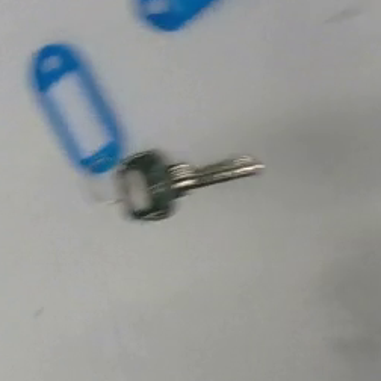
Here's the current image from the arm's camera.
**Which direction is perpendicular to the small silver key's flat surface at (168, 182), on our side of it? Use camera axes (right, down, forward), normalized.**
(-0.36, -0.07, -0.93)

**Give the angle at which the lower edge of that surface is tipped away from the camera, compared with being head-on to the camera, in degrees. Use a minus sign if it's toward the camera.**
-5

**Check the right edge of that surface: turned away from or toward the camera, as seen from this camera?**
Toward.

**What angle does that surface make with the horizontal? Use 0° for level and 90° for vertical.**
0°.

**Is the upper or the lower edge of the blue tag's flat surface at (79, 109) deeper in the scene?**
Upper.

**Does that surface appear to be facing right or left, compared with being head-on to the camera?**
Left.

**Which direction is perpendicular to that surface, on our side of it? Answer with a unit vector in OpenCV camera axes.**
(-0.36, -0.08, -0.93)

